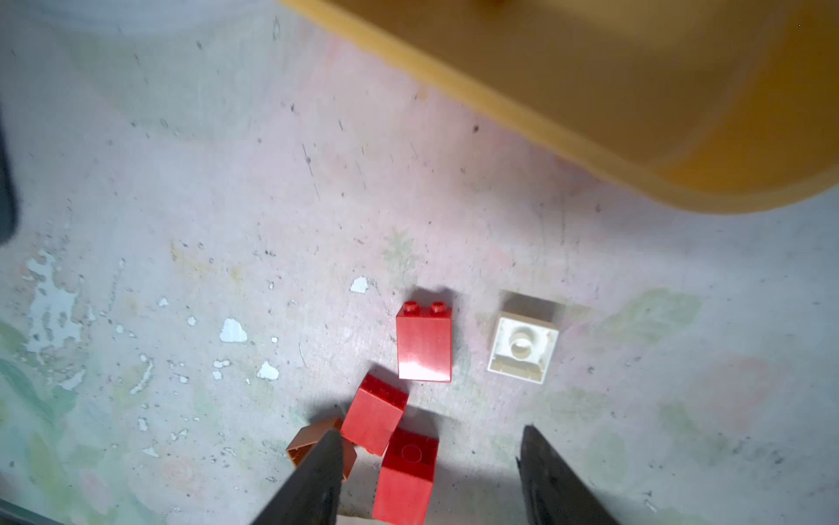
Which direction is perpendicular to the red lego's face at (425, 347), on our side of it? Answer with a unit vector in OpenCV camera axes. (-0.12, 0.22, -0.97)
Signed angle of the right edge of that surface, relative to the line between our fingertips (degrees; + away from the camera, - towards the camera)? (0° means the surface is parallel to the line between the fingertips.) -6
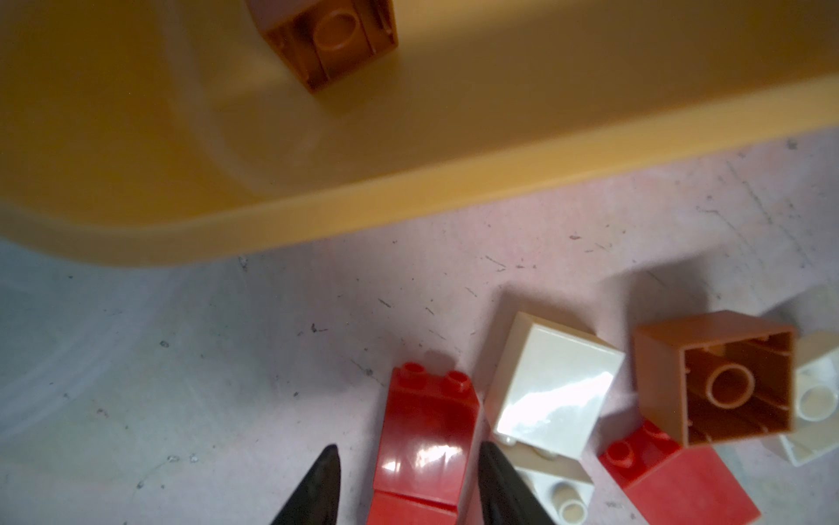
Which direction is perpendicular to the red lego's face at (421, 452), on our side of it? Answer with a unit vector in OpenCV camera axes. (0.02, 0.10, -0.99)
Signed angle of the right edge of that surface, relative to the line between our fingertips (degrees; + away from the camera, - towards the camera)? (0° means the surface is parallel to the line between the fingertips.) 0
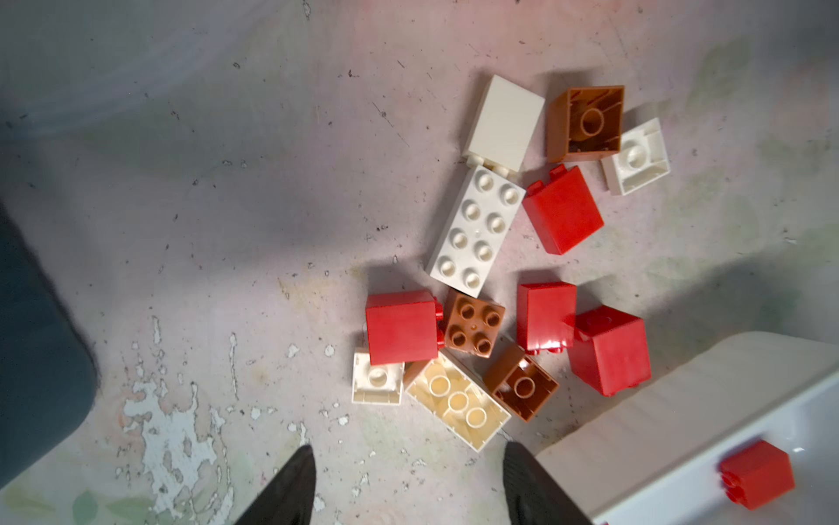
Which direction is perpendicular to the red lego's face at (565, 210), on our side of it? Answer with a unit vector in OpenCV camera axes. (0.14, 0.11, -0.98)
